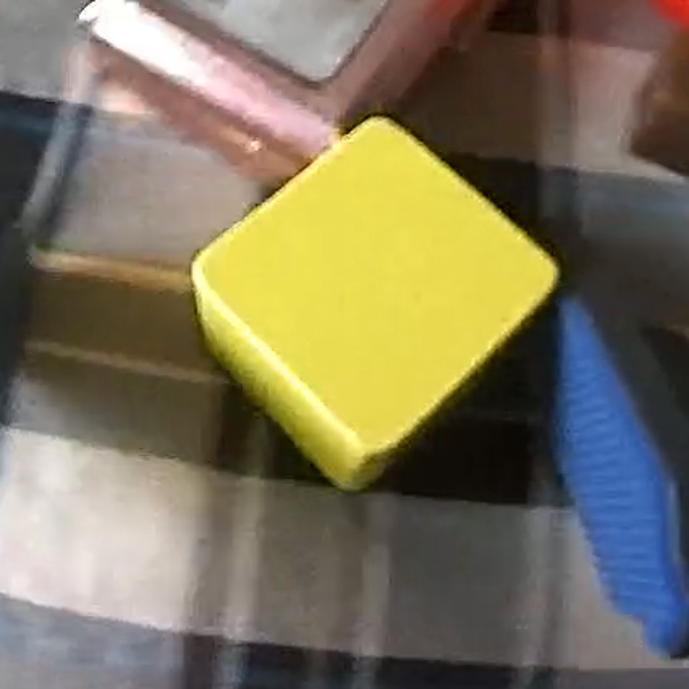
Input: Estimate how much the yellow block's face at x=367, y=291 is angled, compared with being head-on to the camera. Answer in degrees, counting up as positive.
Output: 18
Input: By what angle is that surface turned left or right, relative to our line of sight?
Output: 5° right
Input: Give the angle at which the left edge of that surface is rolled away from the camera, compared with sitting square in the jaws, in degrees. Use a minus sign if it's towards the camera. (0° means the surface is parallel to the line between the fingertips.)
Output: 2
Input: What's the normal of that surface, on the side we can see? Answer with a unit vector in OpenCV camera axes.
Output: x=0.06, y=-0.26, z=-0.96
